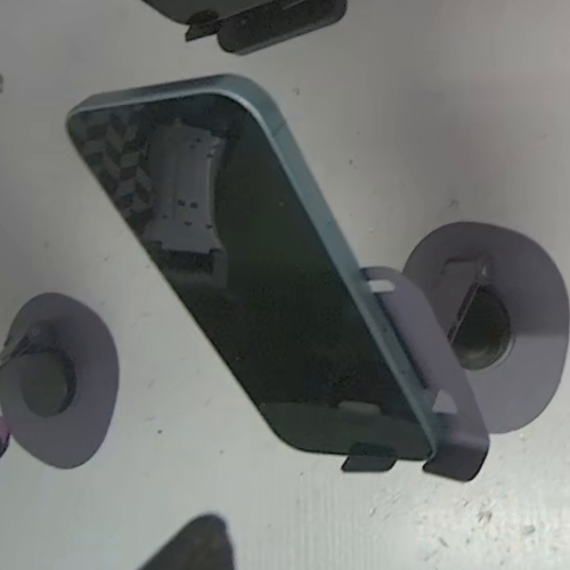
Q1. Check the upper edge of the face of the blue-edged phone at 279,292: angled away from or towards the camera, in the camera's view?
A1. towards

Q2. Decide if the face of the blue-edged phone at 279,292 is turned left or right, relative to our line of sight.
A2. left

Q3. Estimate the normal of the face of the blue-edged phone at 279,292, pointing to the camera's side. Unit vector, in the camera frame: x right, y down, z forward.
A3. [-0.47, 0.68, -0.57]

